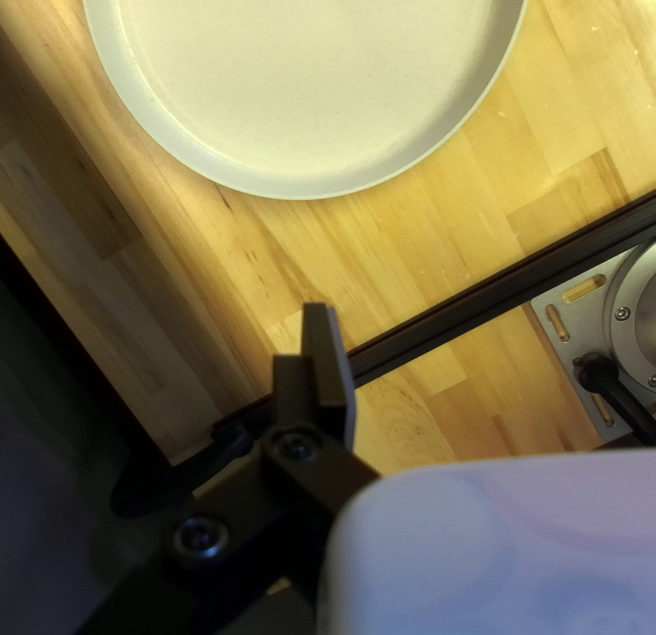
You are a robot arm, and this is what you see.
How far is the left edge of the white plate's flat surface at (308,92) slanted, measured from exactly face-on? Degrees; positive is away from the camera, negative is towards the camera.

-1

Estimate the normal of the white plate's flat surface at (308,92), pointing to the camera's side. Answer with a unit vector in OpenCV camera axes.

x=0.05, y=0.30, z=-0.95

